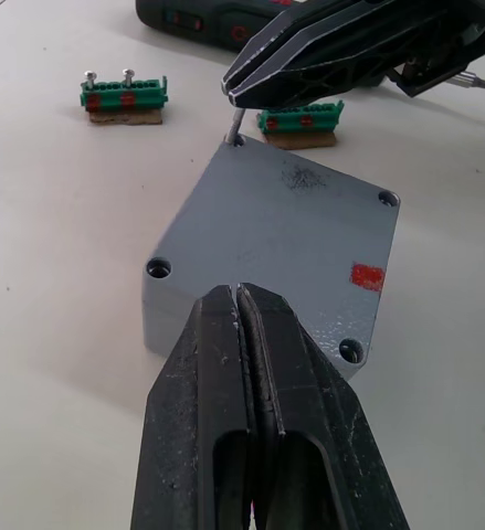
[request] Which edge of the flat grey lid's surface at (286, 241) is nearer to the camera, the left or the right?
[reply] The left edge.
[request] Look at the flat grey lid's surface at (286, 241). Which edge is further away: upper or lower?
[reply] The upper edge.
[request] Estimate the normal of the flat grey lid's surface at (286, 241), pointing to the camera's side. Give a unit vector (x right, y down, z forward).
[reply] [0.19, -0.52, -0.83]
